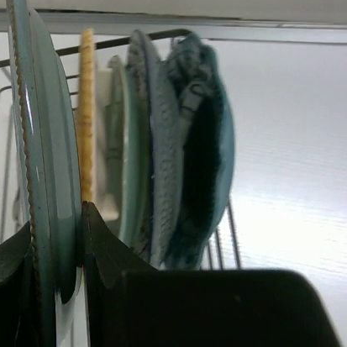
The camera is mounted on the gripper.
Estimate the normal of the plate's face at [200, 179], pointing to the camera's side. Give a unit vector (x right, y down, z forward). (-0.88, -0.01, -0.48)
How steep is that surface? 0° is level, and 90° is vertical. 63°
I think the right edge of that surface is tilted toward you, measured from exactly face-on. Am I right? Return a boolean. True
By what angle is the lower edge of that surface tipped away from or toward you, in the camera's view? 0°
